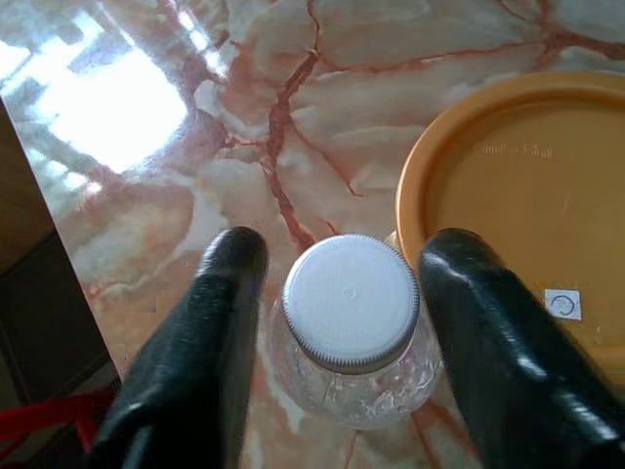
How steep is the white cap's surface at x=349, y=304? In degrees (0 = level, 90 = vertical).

6°.

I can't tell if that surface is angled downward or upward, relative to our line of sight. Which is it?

Up.

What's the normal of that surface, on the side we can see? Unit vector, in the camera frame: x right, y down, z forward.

(-0.13, -0.42, -0.90)

